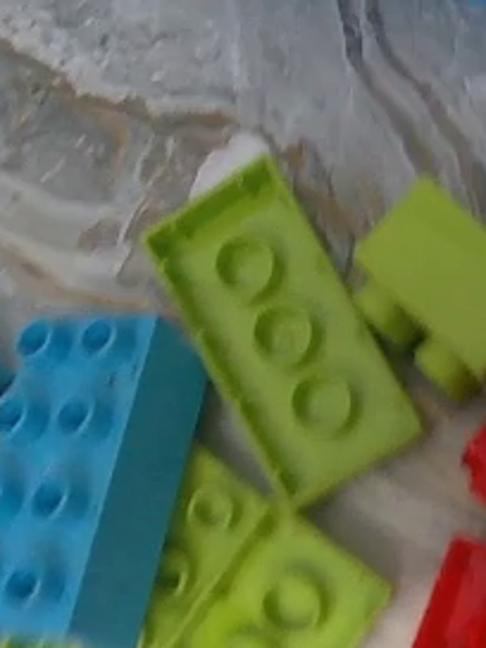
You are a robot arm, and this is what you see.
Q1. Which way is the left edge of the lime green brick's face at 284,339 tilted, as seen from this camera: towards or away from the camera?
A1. Away from the camera.

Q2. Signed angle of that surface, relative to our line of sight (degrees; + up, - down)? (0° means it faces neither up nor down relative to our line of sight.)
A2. 13

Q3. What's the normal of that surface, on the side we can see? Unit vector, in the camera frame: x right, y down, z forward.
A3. (-0.33, -0.23, -0.92)

